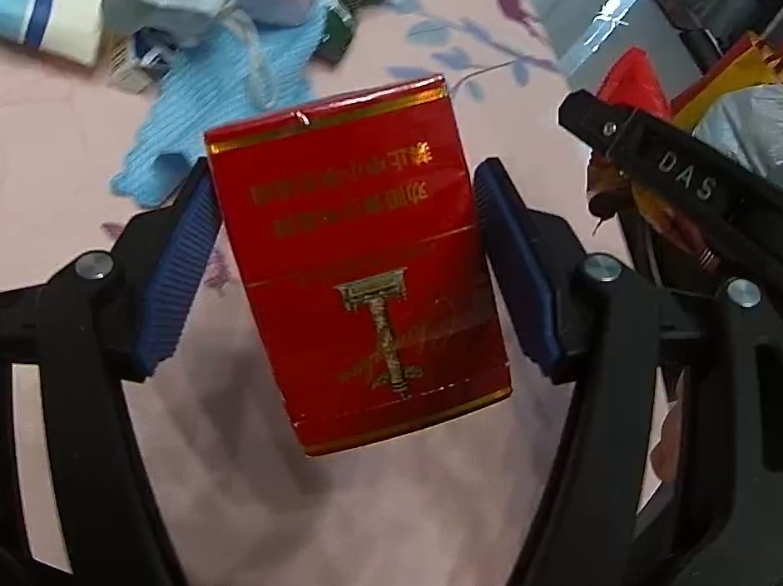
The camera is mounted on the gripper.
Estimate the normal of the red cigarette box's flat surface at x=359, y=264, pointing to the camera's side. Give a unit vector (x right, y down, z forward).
x=0.16, y=0.25, z=-0.95

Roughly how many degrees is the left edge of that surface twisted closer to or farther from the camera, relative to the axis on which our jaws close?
closer by 4°

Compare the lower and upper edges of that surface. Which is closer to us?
upper

